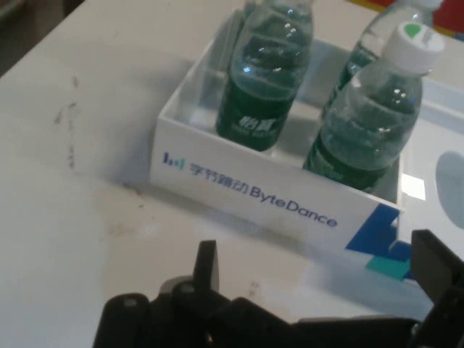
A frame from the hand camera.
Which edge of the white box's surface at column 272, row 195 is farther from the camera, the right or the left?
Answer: Left.
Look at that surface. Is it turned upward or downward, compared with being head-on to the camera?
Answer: Down.
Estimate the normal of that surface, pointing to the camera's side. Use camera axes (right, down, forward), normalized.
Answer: [-0.28, 0.67, -0.69]
